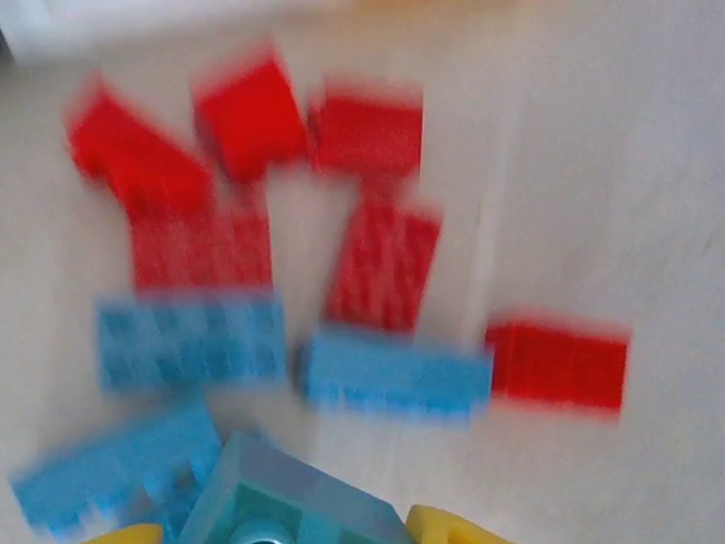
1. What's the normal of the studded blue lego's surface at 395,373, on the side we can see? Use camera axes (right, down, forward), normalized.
[0.28, -0.18, -0.94]
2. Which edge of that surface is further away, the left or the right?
The right edge
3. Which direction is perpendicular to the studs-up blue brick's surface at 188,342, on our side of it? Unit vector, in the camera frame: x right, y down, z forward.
[0.27, -0.15, -0.95]
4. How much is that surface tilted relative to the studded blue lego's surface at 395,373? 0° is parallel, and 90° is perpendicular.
2 deg
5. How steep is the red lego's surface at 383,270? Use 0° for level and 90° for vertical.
0 deg
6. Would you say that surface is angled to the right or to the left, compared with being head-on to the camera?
To the right
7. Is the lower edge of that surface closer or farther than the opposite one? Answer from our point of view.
Closer
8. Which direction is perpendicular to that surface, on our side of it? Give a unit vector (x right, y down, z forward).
[0.27, -0.17, -0.95]
